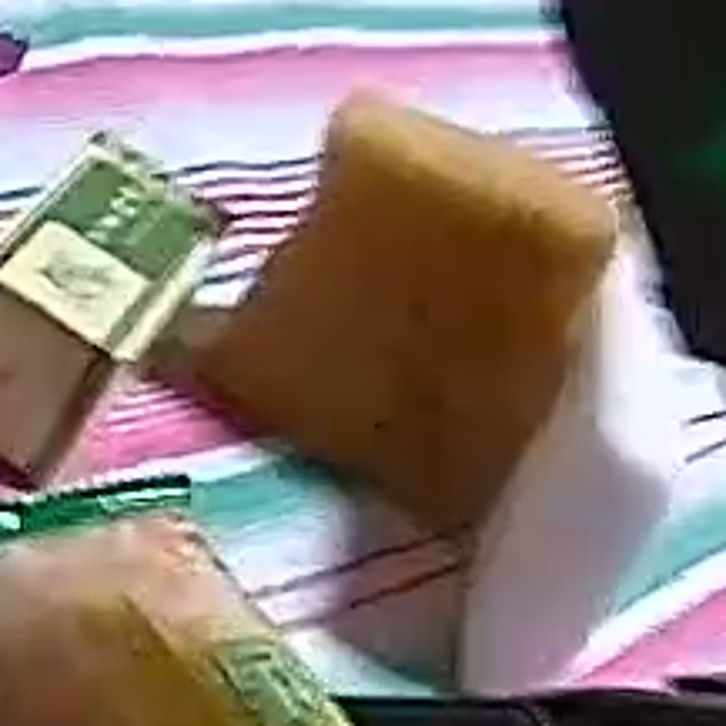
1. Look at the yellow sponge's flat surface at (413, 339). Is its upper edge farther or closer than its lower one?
Closer
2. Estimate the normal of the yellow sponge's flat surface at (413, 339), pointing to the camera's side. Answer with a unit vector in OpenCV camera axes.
x=-0.15, y=0.48, z=-0.86
